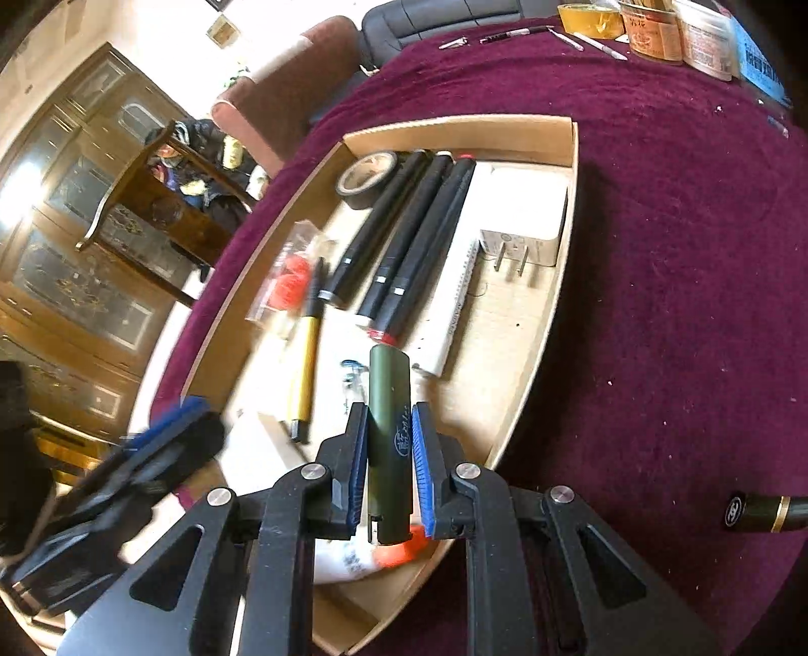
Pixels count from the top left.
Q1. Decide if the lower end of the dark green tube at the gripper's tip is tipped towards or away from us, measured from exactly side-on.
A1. Towards

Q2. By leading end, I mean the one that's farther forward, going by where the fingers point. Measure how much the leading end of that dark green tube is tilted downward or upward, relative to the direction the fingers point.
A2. Up by 44°

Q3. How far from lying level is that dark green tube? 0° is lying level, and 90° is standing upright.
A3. 4°

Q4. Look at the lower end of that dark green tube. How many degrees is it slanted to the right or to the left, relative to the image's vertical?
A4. Right by 1°

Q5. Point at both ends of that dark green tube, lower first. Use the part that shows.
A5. (391, 544) and (389, 344)

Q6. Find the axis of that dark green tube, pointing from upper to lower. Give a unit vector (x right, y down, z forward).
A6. (0.03, 0.85, -0.53)

